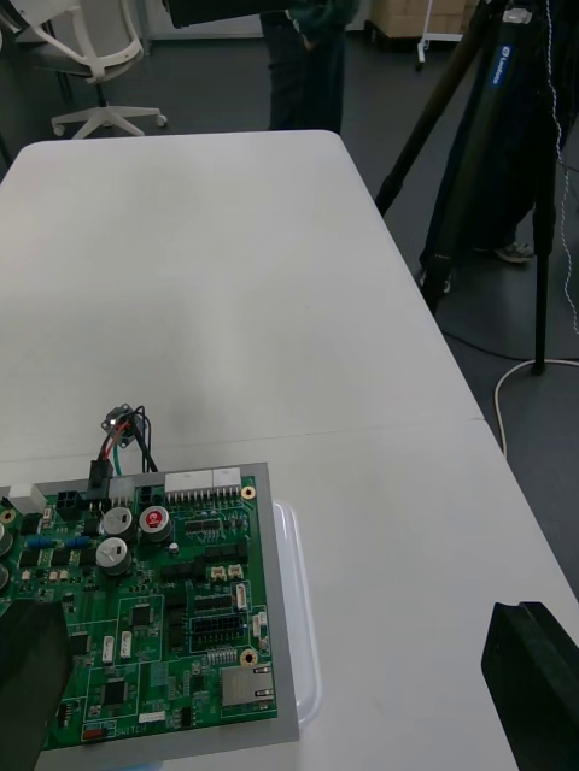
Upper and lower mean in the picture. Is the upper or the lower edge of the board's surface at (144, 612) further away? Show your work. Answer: Normal (right, down, forward): (0.00, -0.65, -0.76)
Result: Upper
